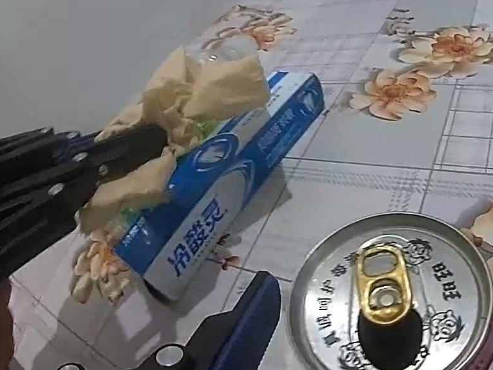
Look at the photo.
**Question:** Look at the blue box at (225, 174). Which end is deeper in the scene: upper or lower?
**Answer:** Upper

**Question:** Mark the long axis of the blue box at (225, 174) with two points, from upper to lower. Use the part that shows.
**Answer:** (316, 76) and (143, 279)

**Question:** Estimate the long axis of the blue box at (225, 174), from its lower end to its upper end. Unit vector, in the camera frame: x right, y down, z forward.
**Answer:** x=0.61, y=-0.72, z=0.33

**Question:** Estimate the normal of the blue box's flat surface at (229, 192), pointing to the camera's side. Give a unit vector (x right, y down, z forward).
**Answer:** x=0.65, y=0.19, z=-0.74

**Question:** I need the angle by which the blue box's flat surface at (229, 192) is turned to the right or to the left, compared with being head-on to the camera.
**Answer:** 39 deg right

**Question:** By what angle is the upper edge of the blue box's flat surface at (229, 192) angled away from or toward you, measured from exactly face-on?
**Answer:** 15 deg toward

